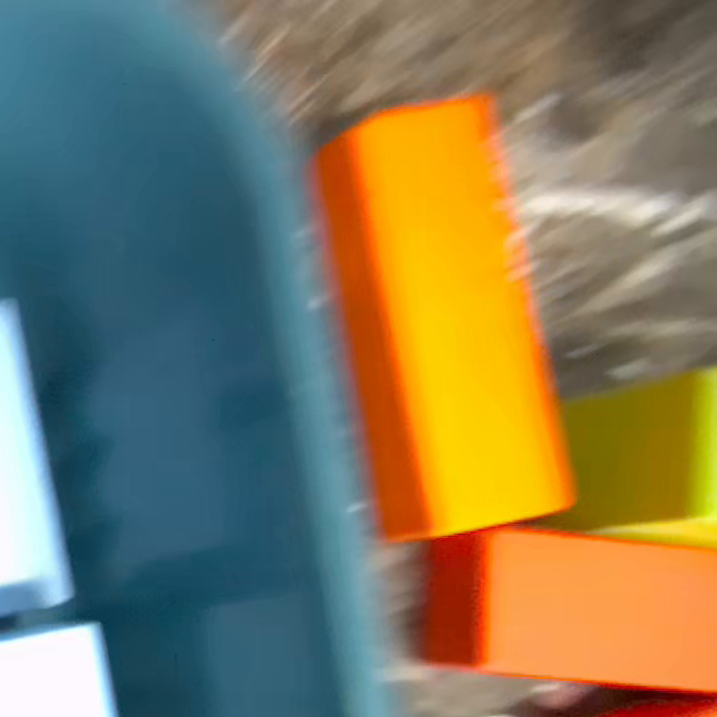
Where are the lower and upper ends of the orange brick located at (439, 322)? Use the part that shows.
(472, 532) and (405, 102)
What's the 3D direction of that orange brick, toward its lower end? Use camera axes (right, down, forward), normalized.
[0.21, 0.97, -0.16]
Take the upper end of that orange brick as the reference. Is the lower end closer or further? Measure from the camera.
Closer.
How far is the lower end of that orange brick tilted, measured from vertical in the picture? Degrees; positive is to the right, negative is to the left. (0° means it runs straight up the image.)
9
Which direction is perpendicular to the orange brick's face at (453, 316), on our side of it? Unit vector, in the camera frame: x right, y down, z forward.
[0.66, -0.27, -0.70]
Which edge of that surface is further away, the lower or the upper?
Upper.
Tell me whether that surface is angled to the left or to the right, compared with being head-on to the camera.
Right.
